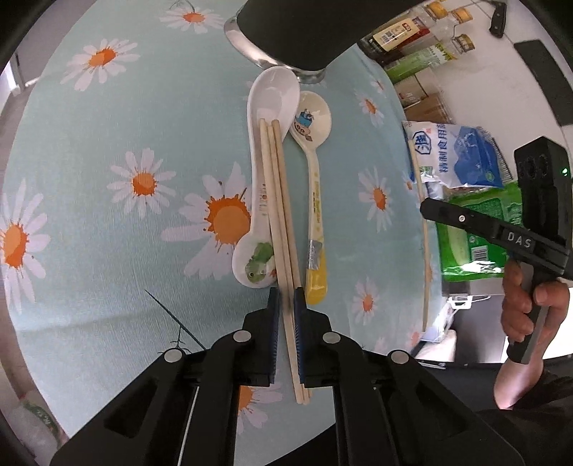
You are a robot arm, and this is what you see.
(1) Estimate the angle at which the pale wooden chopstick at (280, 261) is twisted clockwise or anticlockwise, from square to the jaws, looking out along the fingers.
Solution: 8 degrees anticlockwise
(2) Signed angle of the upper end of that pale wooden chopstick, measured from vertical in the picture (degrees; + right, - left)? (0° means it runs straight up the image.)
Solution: -8
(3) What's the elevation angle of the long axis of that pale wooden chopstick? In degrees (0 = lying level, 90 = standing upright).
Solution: 4 degrees
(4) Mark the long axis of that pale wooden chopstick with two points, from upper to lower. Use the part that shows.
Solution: (262, 118) and (300, 403)
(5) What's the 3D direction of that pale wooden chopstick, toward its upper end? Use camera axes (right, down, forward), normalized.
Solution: x=-0.13, y=-0.99, z=0.01
